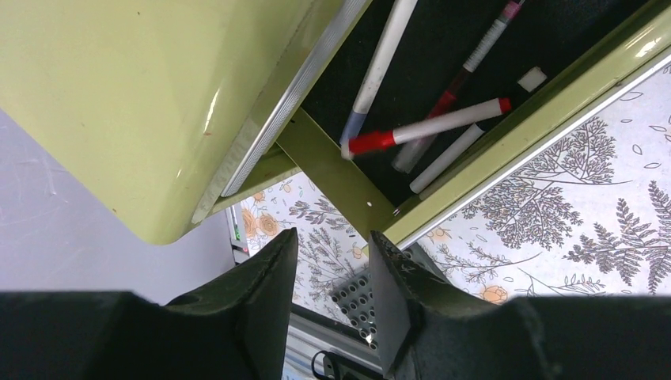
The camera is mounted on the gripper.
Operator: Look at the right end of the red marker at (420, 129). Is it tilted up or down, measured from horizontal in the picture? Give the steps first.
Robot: Ends: right (510, 105); left (340, 151)
Result: Up
